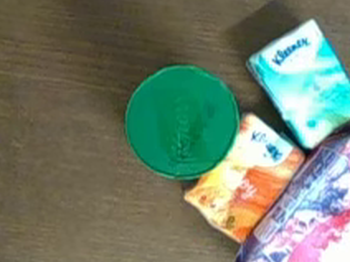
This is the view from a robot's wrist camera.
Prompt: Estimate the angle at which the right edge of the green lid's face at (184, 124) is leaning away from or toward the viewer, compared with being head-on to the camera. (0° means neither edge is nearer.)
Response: away from the viewer by 3°

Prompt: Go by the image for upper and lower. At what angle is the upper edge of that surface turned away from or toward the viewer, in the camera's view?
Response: 0°

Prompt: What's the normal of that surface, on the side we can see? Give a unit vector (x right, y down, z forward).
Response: (0.03, 0.01, -1.00)

